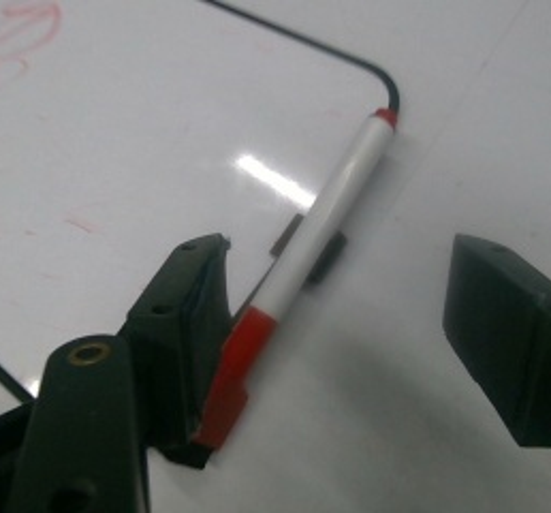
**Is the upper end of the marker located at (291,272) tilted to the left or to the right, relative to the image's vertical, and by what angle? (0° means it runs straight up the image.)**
to the right by 30 degrees

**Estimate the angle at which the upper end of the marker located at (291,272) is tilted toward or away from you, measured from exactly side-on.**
away from me by 14 degrees

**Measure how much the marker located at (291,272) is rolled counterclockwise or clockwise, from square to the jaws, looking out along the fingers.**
clockwise by 34 degrees

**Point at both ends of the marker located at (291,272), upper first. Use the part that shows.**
(387,108) and (193,441)

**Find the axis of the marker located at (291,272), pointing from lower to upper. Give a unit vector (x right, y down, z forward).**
(0.50, -0.84, 0.21)

